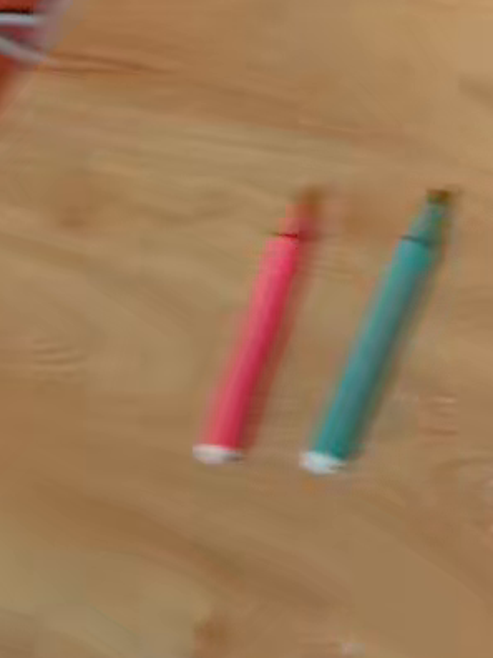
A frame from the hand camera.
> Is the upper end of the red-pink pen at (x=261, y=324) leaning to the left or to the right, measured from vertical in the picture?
right
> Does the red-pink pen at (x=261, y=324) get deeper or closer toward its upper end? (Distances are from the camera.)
deeper
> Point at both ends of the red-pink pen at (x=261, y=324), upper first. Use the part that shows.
(x=305, y=191) and (x=215, y=465)
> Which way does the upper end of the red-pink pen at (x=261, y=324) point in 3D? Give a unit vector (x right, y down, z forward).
(0.27, -0.93, 0.24)
